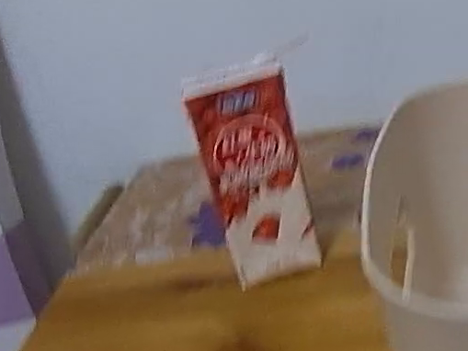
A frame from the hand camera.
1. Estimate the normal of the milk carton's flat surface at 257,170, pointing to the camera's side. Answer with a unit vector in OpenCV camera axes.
(0.11, 0.36, -0.93)
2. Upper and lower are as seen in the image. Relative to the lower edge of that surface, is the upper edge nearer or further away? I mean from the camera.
Nearer.
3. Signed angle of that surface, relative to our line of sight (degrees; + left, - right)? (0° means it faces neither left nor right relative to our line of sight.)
-9
